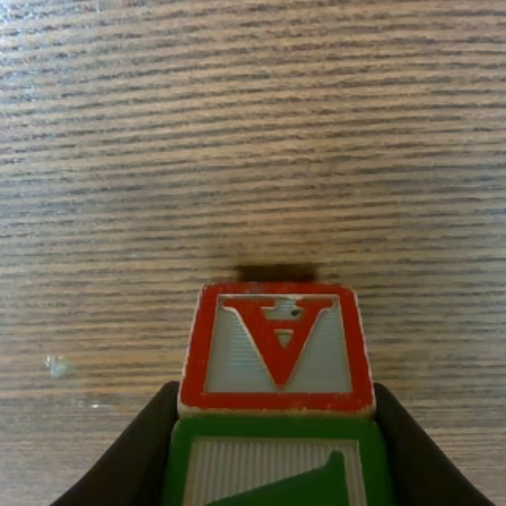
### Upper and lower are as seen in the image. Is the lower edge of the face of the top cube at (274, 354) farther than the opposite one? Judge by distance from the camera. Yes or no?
No

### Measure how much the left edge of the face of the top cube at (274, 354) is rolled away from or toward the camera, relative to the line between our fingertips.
Toward the camera by 1°

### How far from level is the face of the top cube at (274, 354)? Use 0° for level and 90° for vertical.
86°

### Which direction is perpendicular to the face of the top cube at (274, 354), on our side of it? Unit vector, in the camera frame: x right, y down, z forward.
(-0.01, -0.79, -0.61)

